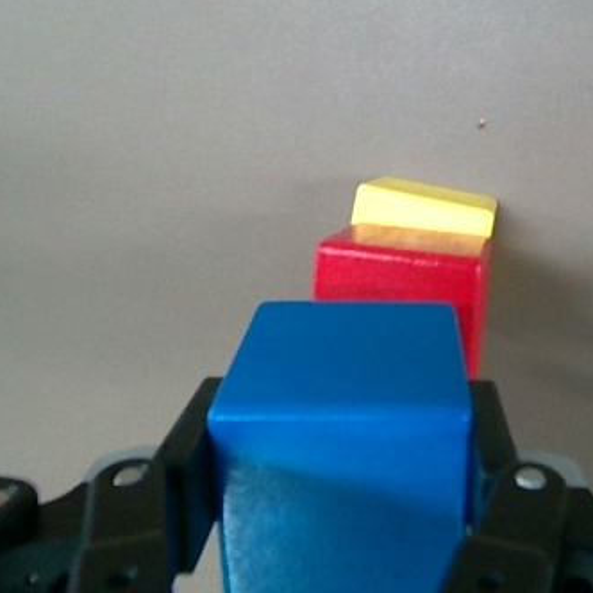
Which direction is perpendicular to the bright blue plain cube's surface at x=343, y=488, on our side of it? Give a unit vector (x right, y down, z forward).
(-0.16, 0.32, -0.93)
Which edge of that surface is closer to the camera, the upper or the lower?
the upper edge
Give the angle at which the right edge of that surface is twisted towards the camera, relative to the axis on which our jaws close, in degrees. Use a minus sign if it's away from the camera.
2
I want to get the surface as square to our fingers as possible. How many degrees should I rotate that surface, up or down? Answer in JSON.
{"turn": "up", "degrees": 2}
